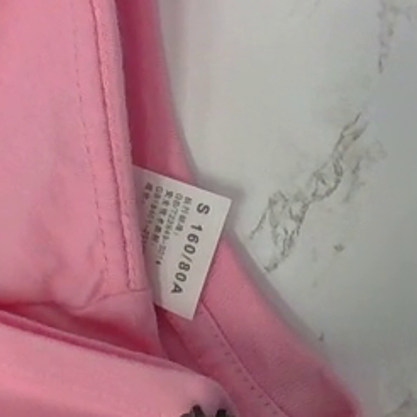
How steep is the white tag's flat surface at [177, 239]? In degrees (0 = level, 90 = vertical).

3 degrees.

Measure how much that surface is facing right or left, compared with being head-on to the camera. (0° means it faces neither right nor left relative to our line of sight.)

Left by 21 degrees.

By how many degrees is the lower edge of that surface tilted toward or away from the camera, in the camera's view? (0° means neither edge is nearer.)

Toward by 4 degrees.

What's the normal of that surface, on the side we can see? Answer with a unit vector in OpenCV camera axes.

x=-0.32, y=-0.10, z=-0.94

